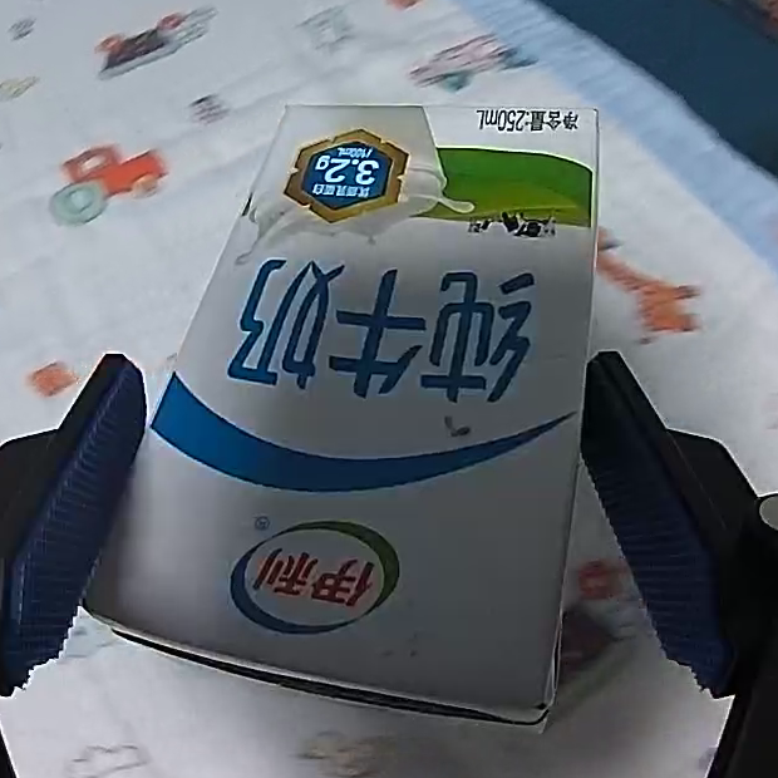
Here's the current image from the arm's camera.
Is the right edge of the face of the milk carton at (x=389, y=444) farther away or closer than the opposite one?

closer

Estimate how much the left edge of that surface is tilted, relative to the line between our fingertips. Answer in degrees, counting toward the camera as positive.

-11

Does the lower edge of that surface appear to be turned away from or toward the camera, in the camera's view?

toward

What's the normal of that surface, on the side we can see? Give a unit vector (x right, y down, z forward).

(-0.14, -0.50, -0.85)

